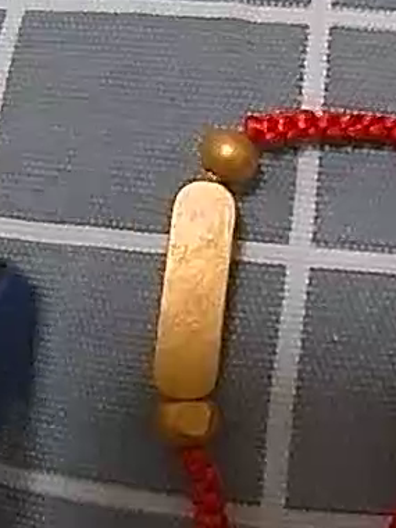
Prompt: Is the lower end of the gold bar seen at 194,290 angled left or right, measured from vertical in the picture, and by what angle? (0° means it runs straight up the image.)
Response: left by 7 degrees

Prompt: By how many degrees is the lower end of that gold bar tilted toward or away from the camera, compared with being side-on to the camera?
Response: toward the camera by 8 degrees

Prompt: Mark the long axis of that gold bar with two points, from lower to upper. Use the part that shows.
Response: 180,401 and 208,178

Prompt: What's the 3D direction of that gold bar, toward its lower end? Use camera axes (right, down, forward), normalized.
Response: (-0.13, 0.98, -0.17)

